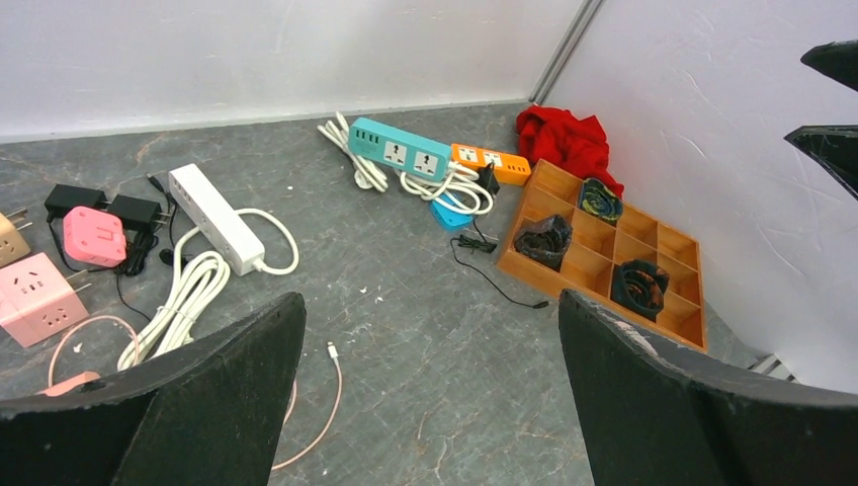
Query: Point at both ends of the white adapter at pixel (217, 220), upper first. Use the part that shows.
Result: (174, 169) and (256, 267)
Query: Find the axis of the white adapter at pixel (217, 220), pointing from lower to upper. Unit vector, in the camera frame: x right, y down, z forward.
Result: x=-0.68, y=-0.71, z=0.18
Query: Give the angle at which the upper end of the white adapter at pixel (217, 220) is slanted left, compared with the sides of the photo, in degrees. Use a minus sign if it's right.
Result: 40
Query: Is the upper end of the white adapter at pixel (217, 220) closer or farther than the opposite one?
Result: farther
